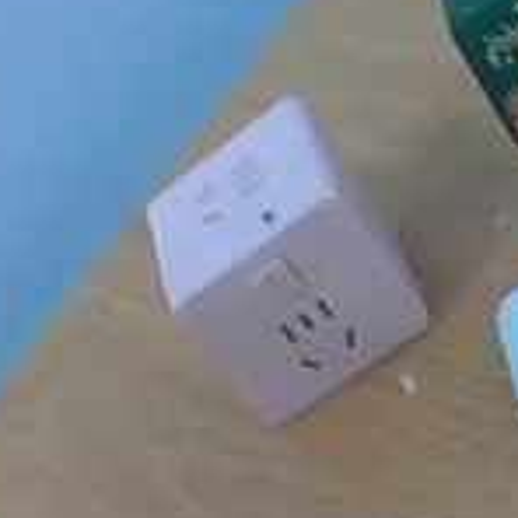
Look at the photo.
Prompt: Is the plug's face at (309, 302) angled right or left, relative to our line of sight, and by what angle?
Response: right by 15 deg

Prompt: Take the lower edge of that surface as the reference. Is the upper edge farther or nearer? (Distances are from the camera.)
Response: nearer

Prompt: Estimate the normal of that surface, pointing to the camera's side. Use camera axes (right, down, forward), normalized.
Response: [0.19, 0.52, -0.83]

